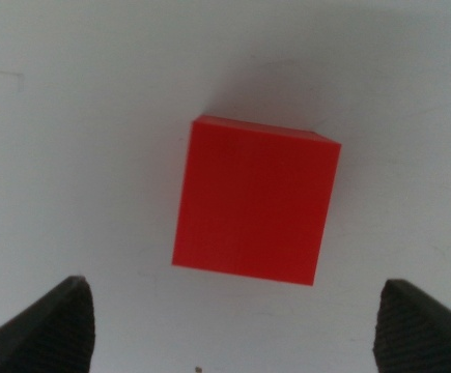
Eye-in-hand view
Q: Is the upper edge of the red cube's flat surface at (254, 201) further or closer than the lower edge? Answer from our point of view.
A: Closer
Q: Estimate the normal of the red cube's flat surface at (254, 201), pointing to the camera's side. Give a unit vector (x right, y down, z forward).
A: x=0.02, y=0.15, z=-0.99
